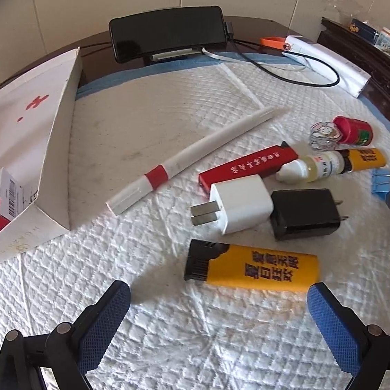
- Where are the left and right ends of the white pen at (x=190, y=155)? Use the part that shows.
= (x=110, y=210) and (x=275, y=109)
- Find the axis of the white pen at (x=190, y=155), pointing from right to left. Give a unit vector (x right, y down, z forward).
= [-0.76, 0.55, -0.35]
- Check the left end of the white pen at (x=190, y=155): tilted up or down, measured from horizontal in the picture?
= Down.
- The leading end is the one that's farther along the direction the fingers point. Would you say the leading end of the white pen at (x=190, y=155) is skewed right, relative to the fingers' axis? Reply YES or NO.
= YES
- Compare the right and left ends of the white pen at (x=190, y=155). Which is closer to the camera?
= The left end.
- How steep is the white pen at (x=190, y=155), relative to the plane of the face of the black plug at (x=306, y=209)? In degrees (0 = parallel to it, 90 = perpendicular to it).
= 4 deg.
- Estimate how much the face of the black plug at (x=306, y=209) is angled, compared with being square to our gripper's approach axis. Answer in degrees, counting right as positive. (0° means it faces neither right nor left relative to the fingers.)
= 5
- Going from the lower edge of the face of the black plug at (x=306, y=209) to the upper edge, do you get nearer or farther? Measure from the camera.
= Farther.
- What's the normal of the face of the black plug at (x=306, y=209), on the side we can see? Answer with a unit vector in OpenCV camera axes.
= [-0.01, -0.44, -0.90]
